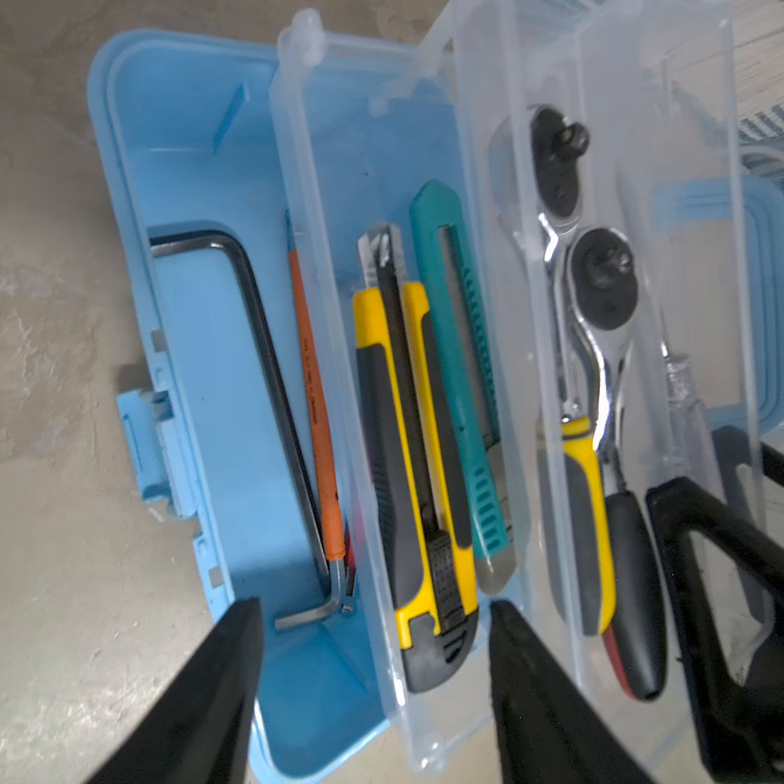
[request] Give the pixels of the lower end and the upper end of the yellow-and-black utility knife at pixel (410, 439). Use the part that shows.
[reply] (446, 688) and (379, 223)
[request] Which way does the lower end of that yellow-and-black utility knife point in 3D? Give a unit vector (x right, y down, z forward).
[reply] x=0.15, y=0.99, z=0.07
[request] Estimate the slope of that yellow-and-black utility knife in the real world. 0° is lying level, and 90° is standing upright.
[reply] 4°
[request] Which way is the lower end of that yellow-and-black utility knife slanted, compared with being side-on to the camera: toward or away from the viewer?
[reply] Away from the viewer
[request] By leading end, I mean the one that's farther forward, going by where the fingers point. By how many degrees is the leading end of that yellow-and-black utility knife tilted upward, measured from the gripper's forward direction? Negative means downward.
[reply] 65
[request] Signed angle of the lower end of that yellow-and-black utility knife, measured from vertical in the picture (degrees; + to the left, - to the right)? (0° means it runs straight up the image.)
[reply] -8
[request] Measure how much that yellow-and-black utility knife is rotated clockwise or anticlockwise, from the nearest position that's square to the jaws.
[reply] Anticlockwise by 10°
